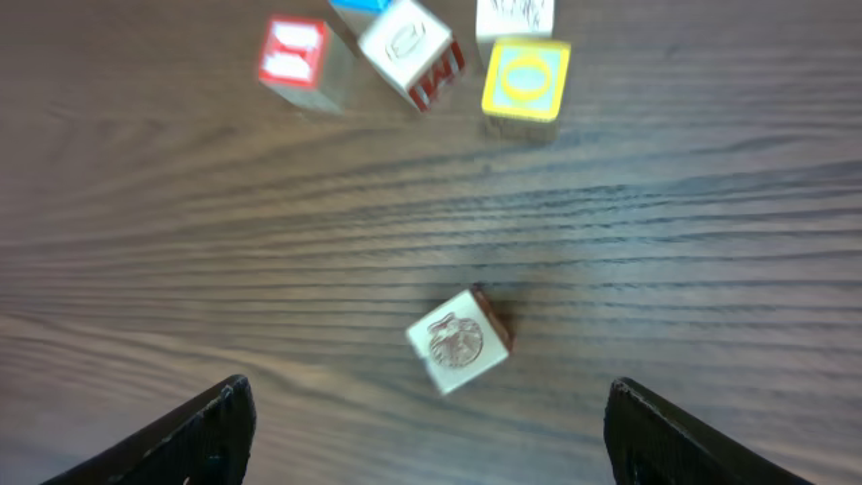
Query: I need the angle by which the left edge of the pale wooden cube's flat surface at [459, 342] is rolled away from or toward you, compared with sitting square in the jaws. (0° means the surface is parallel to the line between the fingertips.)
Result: 13 deg away from me
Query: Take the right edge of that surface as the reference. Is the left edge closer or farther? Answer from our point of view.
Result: farther
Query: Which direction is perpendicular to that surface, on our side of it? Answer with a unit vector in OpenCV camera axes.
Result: [-0.23, -0.09, -0.97]
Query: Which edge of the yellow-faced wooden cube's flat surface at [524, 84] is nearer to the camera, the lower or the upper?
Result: the lower edge
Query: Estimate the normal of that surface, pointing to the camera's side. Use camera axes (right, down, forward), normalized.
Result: [-0.23, -0.08, -0.97]
